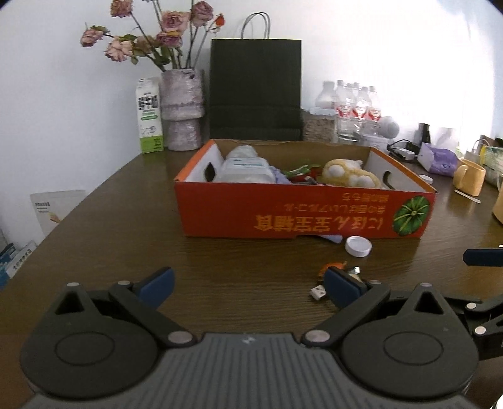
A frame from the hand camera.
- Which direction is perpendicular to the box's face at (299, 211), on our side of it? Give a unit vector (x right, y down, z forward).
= (-0.03, 0.50, -0.87)
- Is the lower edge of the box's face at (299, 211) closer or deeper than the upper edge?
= deeper
